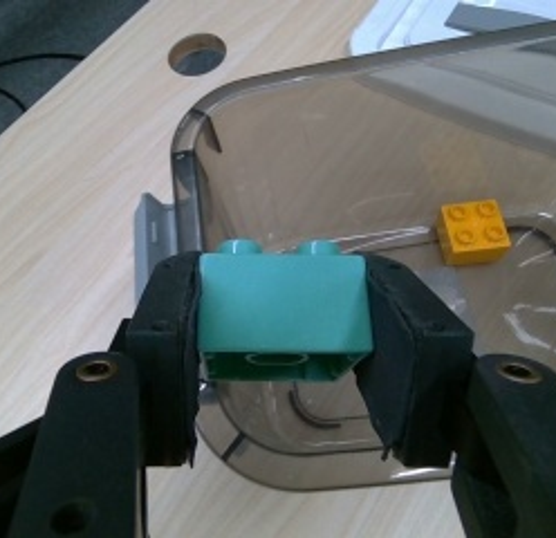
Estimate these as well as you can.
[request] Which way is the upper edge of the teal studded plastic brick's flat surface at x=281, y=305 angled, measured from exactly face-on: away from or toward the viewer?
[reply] away from the viewer
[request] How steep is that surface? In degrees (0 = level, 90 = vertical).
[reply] 9 degrees
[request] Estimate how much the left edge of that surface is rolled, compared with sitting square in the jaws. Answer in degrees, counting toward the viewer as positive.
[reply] -1
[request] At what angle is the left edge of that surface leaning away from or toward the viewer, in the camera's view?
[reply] toward the viewer by 5 degrees
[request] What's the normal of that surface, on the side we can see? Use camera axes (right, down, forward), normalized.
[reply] [0.07, -0.35, -0.93]
